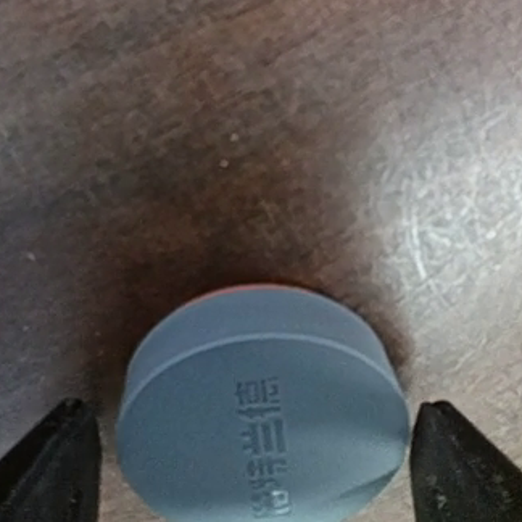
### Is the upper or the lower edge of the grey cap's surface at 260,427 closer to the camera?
Upper

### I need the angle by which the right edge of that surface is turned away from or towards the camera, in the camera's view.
Away by 3 deg

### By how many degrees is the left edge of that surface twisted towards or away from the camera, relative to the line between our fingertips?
Towards by 2 deg

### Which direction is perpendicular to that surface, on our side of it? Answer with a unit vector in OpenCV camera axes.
(0.05, 0.32, -0.95)

